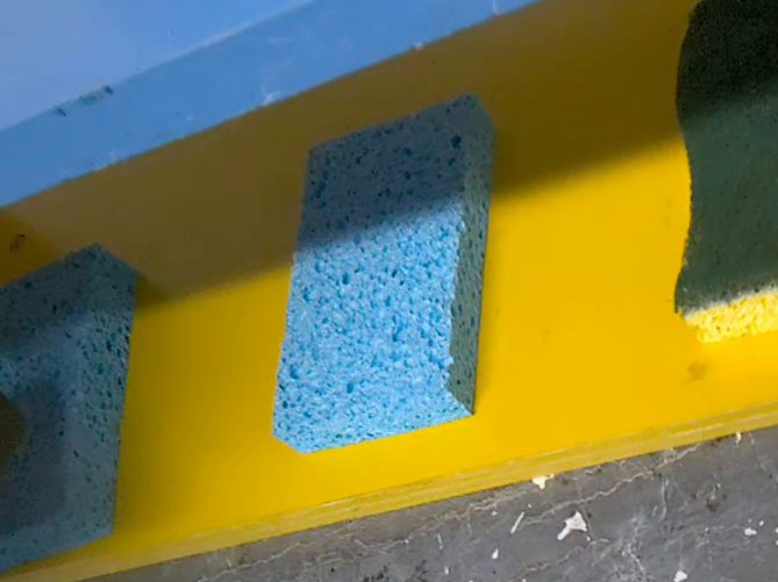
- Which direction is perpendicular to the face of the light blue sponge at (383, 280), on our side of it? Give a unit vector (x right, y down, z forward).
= x=-0.61, y=-0.55, z=-0.57
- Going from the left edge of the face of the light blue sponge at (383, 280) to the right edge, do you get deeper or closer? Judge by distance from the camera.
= Closer.
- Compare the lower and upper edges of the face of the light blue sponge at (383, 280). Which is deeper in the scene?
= Upper.
